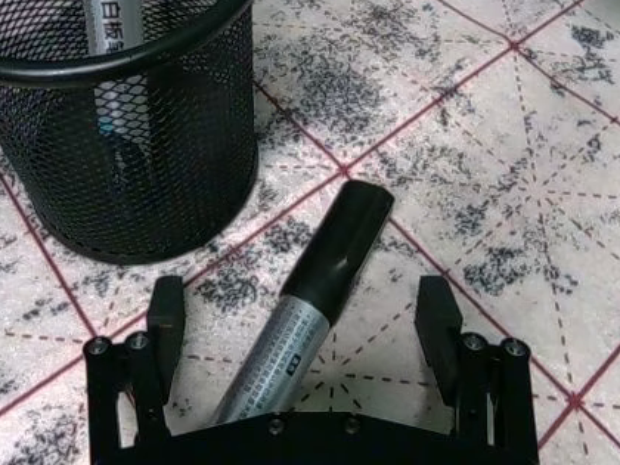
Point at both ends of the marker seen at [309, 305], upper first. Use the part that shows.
[373, 183] and [236, 441]
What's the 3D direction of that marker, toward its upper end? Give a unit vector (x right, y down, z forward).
[0.47, -0.81, 0.35]
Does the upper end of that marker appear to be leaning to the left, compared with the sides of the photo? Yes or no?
no
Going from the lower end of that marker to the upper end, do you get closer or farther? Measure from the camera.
farther
